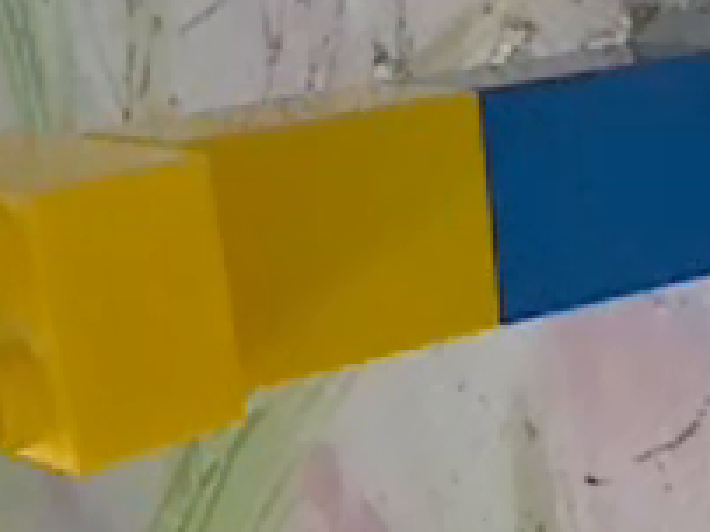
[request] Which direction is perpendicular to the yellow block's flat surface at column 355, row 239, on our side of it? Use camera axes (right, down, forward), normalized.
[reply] x=0.65, y=-0.08, z=-0.75
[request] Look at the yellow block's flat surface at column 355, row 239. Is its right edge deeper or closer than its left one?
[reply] Deeper.
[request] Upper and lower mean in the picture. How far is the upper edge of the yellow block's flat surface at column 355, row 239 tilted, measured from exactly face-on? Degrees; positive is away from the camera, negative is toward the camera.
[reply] 7
